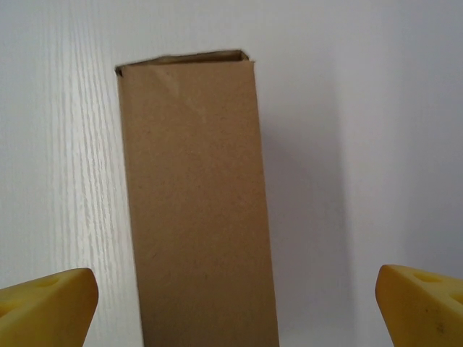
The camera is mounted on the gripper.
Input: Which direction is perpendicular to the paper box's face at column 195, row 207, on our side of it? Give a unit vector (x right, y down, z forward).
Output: x=0.04, y=-0.02, z=-1.00
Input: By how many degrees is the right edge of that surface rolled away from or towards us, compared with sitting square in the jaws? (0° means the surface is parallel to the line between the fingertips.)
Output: Away from us by 3 degrees
